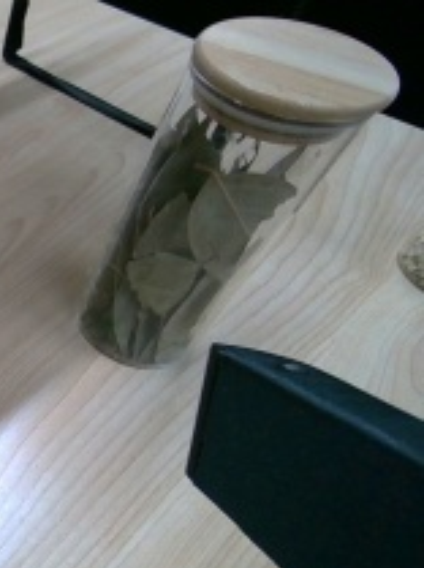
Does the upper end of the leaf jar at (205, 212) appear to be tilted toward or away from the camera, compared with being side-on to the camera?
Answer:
toward
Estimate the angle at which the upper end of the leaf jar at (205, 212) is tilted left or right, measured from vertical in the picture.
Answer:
right by 33°
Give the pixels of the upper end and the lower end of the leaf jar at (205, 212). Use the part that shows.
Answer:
(323, 29) and (112, 358)
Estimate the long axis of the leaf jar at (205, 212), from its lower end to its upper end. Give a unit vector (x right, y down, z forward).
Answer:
[0.43, -0.68, -0.60]
